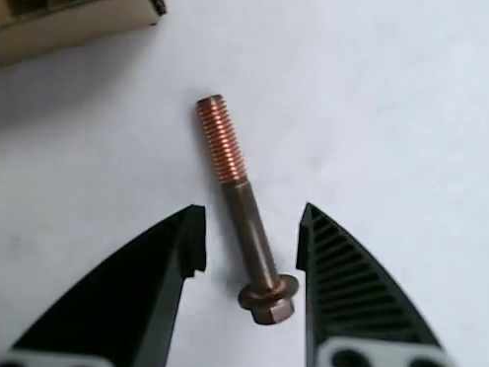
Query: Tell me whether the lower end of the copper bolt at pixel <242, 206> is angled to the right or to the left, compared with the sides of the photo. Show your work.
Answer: Ends: lower <277, 323>; upper <209, 96>
Result: Right.
